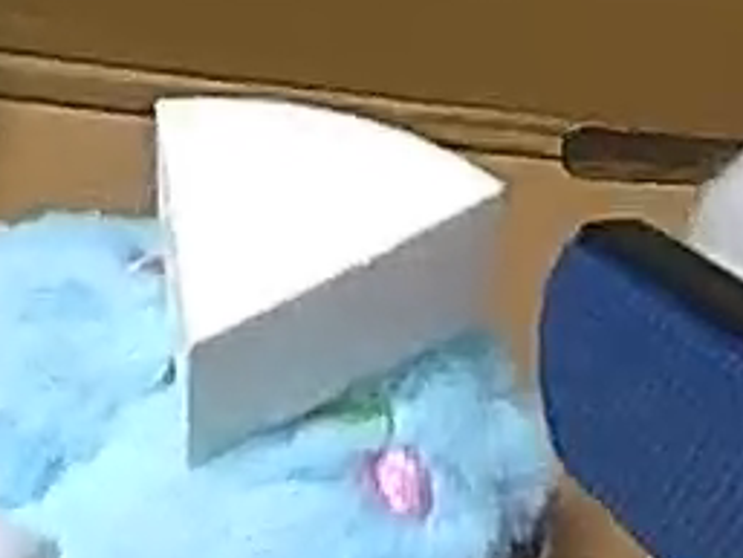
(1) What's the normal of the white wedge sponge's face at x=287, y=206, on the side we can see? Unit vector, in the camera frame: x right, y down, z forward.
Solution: [0.05, -0.73, -0.68]
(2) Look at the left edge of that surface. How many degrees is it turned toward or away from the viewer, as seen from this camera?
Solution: 2 degrees toward
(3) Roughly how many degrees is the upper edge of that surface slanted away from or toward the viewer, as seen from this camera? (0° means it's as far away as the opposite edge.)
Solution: 49 degrees away
